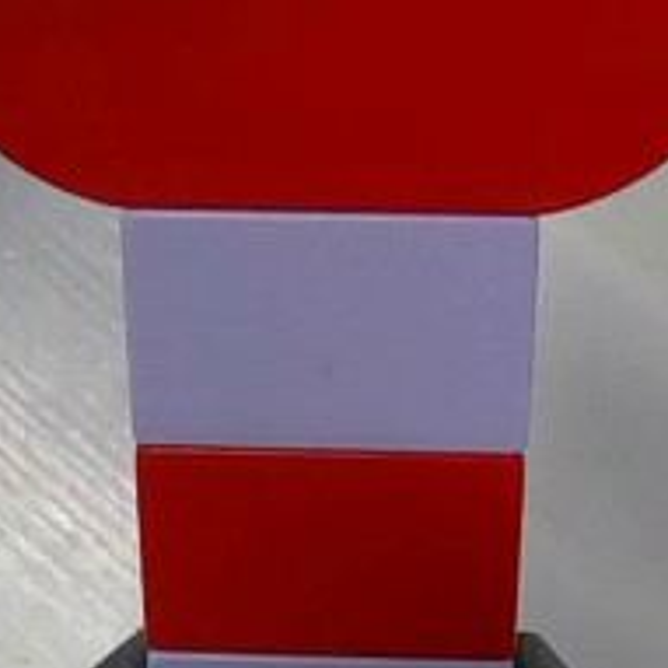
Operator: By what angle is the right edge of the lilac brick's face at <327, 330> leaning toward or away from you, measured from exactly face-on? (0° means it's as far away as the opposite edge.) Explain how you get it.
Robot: Normal (right, down, forward): [-0.05, 0.39, -0.92]
Result: 4 degrees toward me
